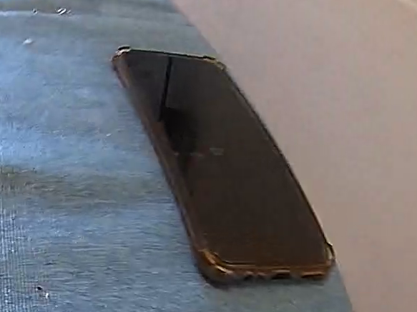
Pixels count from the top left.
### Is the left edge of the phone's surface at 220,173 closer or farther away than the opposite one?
Closer

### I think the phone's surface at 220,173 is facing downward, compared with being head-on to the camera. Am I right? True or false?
False

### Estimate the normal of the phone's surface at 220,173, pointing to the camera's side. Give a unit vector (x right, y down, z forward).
x=0.35, y=-0.71, z=-0.61

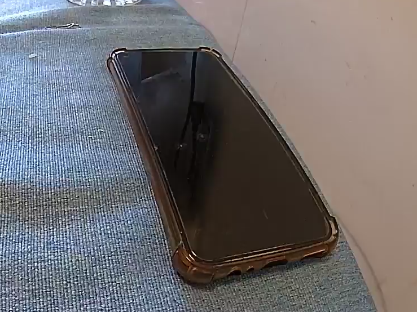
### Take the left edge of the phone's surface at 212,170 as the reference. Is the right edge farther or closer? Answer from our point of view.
Farther

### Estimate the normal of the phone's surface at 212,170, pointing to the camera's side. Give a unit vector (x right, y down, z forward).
x=0.21, y=-0.69, z=-0.69

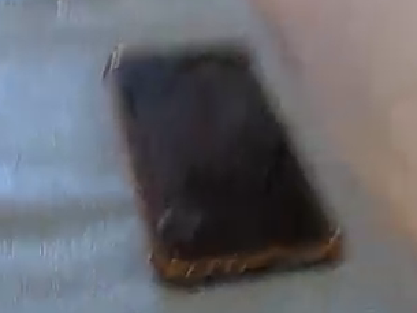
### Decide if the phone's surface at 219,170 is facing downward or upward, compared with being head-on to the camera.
Up

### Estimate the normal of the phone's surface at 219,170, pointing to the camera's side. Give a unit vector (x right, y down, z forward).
x=0.02, y=-0.77, z=-0.64

